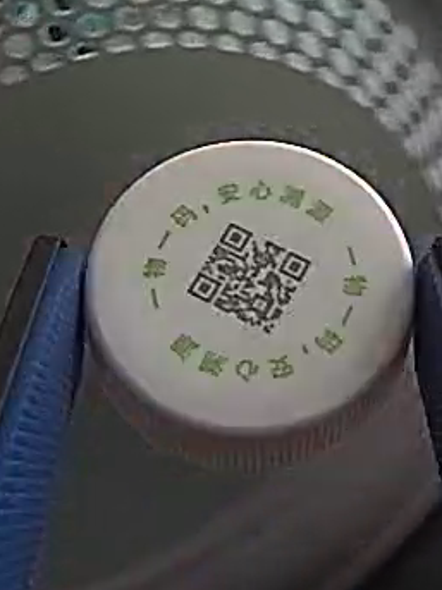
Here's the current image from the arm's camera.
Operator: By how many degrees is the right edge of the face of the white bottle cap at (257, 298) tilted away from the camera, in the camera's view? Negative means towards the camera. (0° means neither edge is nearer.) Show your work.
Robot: Normal (right, down, forward): (-0.07, -0.34, -0.94)
Result: -2
